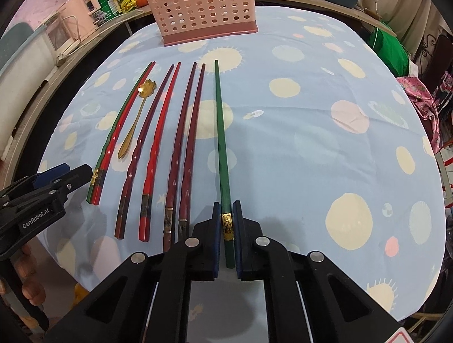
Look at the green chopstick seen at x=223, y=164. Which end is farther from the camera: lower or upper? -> The upper end.
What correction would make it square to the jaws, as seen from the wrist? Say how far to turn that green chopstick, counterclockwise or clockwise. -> Turn it clockwise by 6 deg.
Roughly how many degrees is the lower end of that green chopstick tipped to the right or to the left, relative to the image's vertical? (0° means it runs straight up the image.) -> To the right by 4 deg.
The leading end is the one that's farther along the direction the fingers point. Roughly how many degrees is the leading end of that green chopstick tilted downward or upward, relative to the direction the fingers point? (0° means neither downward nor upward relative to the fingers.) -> Upward by 48 deg.
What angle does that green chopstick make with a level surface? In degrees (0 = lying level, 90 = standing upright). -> 2 deg.
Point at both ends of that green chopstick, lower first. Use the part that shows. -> x=231, y=268 and x=216, y=59
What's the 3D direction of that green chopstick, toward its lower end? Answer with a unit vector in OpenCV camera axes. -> (0.07, 0.90, -0.43)
